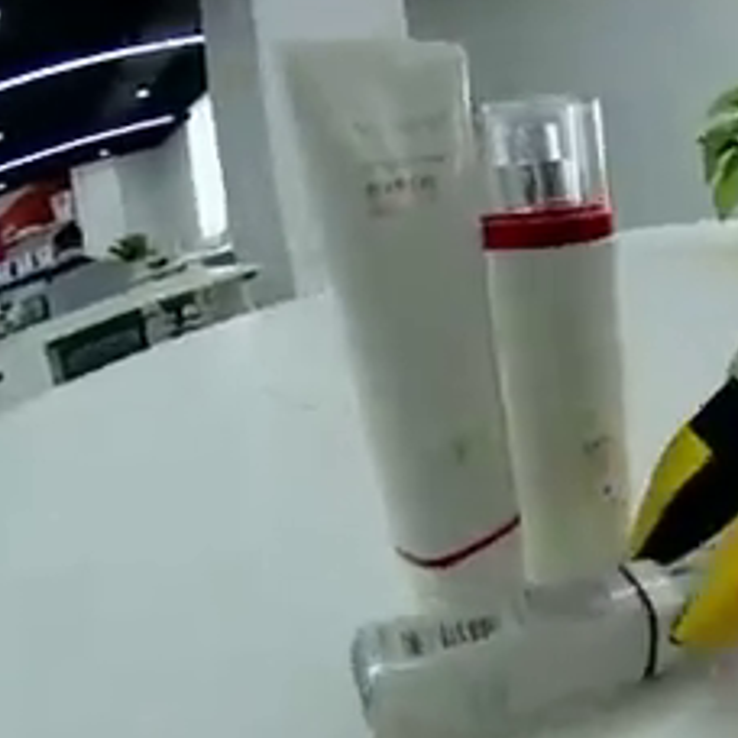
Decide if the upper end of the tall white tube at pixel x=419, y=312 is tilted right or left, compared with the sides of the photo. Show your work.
Ends: upper x=379, y=25; lower x=469, y=603
Result: left
